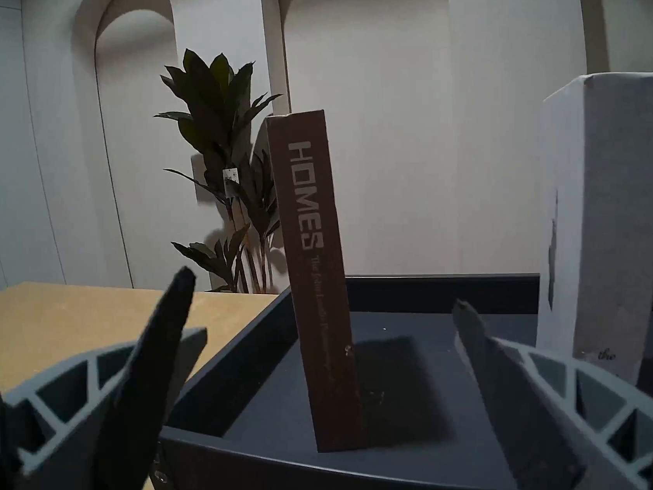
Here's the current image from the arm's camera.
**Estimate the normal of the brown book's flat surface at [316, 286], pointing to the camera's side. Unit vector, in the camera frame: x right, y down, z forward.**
[0.03, 0.25, -0.97]

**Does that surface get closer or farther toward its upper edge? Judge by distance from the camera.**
Closer

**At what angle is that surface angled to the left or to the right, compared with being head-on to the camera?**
0°

